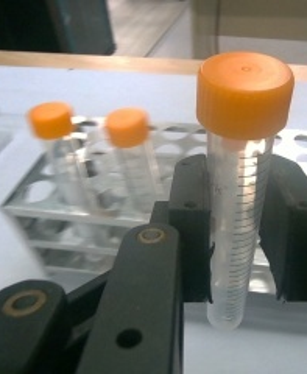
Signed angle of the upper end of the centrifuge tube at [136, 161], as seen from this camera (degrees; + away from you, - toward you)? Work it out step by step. Ends: upper [122, 108]; lower [151, 212]
Axis, lower to upper (right, down, forward): x=-0.18, y=-0.71, z=-0.68
Result: -39
